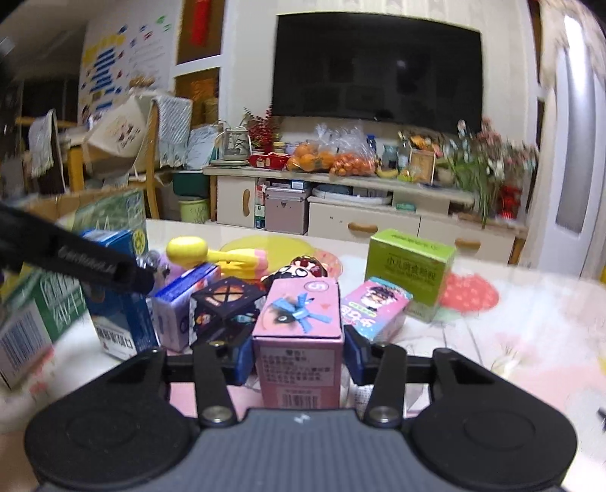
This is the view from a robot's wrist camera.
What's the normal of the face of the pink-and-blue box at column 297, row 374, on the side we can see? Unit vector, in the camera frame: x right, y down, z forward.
(-0.11, 0.28, -0.95)

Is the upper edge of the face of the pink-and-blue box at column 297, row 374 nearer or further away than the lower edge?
Nearer

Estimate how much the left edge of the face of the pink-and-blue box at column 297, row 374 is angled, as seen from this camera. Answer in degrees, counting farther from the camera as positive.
10

